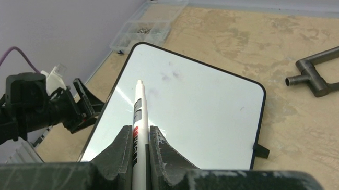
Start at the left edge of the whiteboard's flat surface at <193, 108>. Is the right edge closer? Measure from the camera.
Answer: no
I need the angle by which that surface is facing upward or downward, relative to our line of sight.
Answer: up by 19 degrees
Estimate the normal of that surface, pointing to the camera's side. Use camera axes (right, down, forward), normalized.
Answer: x=0.16, y=-0.37, z=-0.92
